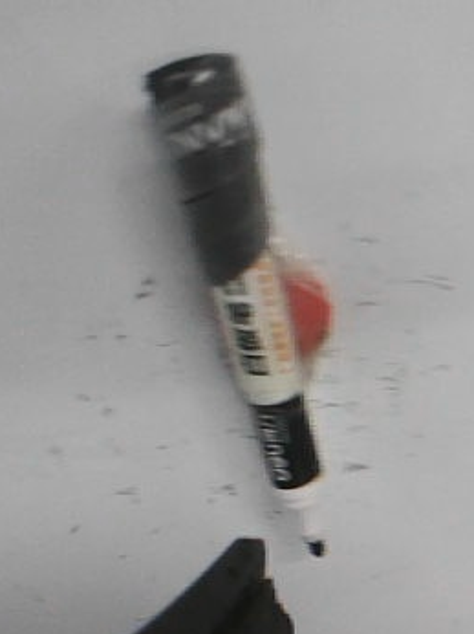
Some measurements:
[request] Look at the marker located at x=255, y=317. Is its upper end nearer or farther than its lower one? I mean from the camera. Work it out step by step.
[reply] Ends: upper x=191, y=57; lower x=313, y=557
Axis, lower to upper (right, down, forward): x=-0.21, y=-0.87, z=-0.44
Result: nearer
